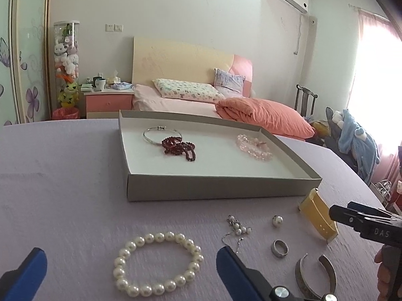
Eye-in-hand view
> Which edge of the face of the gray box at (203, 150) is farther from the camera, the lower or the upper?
the upper edge
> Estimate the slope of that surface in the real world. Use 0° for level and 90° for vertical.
2°
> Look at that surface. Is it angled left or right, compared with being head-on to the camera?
right
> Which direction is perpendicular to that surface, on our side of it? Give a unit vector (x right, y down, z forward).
(0.26, -0.85, -0.45)
